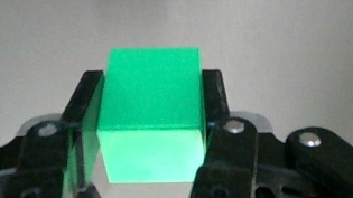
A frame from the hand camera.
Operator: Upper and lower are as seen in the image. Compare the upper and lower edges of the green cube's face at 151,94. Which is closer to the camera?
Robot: the lower edge
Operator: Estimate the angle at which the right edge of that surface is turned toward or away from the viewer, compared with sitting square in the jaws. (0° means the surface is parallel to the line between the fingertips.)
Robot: toward the viewer by 1 degree
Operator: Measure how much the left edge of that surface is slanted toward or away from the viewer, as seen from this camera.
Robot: away from the viewer by 6 degrees
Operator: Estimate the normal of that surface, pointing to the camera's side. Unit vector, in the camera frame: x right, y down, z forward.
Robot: (-0.04, -0.68, -0.74)
